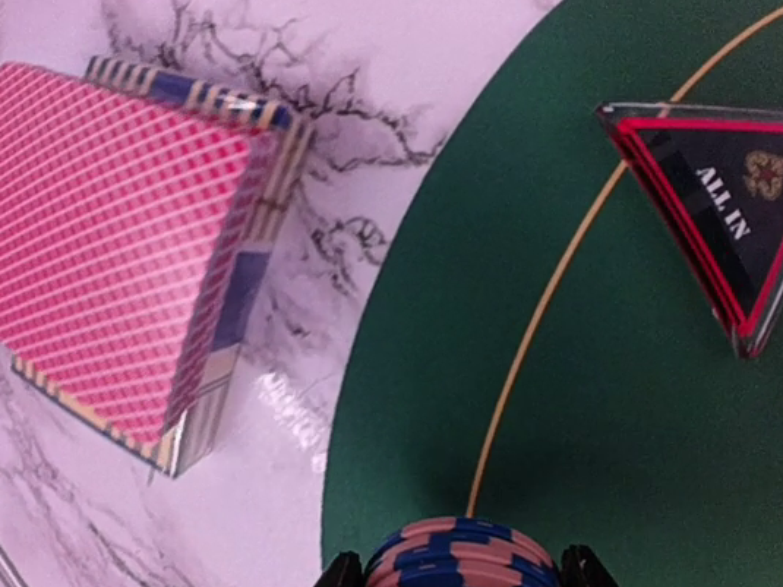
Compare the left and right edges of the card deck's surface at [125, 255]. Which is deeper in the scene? the left edge
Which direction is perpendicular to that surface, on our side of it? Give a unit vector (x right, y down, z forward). x=-0.15, y=0.05, z=-0.99
